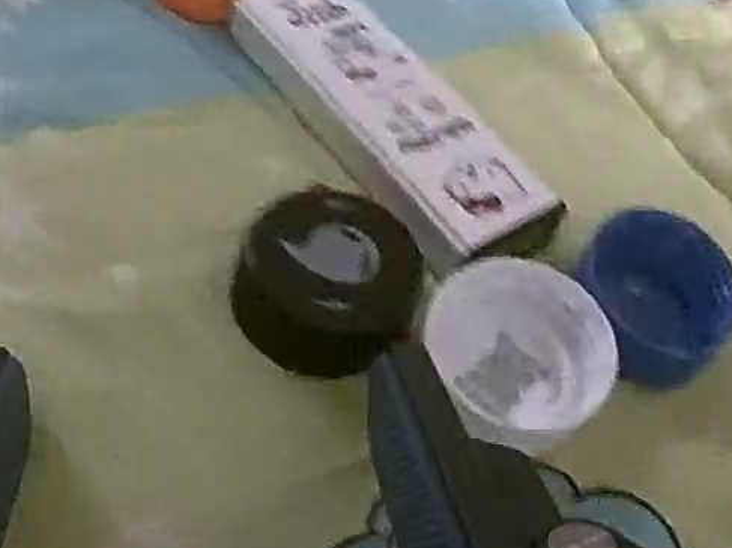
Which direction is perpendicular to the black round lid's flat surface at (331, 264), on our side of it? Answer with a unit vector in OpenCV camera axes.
(0.25, -0.58, -0.77)
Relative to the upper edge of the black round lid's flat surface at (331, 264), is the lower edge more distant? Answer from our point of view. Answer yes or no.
No.
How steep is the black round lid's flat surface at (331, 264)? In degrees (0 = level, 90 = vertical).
2 degrees.
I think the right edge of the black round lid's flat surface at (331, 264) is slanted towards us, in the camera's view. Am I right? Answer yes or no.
No.
